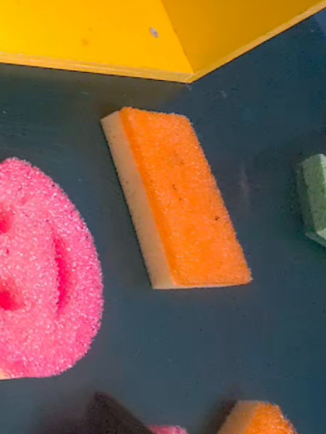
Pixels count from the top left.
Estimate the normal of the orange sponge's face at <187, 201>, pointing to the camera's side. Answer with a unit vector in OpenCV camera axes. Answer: [0.78, -0.29, -0.55]
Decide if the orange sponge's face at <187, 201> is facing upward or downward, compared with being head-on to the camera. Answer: Up.
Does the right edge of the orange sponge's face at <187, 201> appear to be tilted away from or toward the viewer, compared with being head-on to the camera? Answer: Away.
